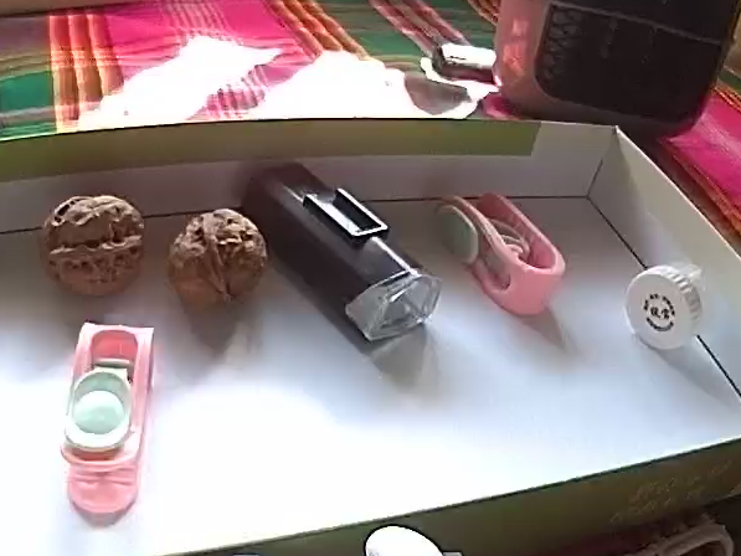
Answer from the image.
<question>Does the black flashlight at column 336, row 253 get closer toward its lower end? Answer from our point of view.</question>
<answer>Yes.</answer>
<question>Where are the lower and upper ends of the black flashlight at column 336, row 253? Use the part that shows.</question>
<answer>column 414, row 333 and column 258, row 174</answer>
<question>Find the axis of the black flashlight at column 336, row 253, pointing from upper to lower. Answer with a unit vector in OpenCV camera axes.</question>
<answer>(0.63, 0.64, -0.43)</answer>
